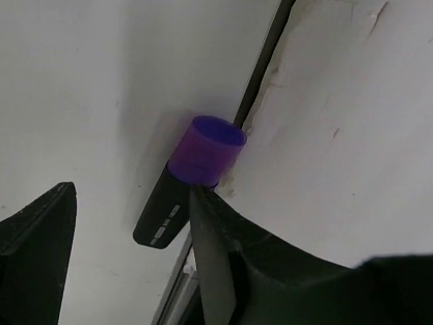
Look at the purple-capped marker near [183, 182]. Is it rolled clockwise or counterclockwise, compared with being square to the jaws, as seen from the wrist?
Clockwise
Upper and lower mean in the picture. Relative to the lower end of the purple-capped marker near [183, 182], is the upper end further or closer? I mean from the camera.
Closer
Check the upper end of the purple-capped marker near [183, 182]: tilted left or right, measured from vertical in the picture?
Right
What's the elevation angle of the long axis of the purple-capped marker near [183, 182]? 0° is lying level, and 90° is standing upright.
3°
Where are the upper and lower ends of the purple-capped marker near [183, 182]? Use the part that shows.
[224, 118] and [143, 246]
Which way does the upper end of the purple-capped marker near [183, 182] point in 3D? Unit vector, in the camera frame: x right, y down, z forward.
x=0.41, y=-0.59, z=-0.70
